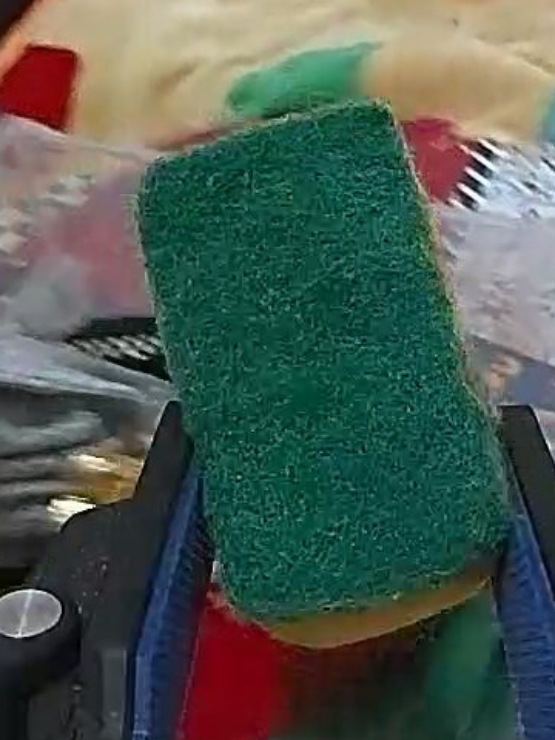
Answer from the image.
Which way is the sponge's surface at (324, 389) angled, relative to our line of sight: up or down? up
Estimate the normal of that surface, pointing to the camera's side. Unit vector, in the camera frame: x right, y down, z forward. (-0.18, -0.30, -0.94)
